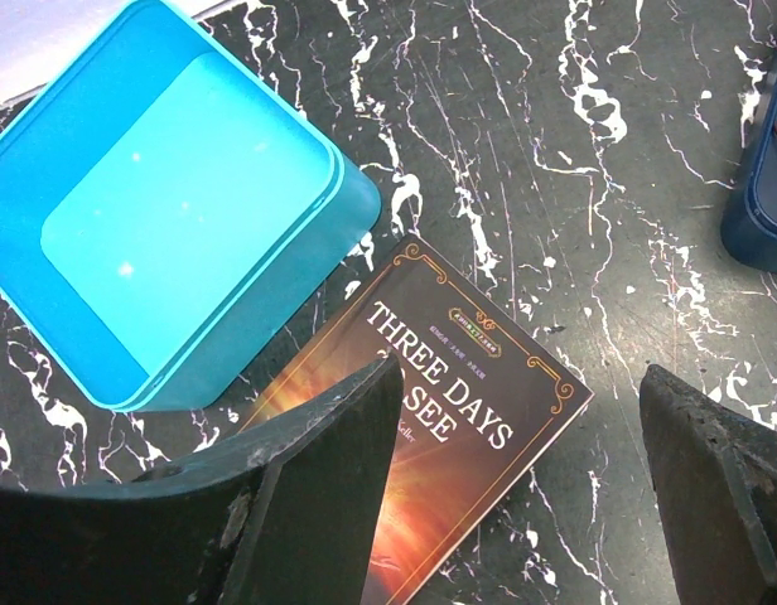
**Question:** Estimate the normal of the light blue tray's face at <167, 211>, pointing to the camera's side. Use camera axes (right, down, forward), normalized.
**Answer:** x=-0.36, y=-0.16, z=-0.92

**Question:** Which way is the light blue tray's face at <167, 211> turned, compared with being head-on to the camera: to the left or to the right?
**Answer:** Left

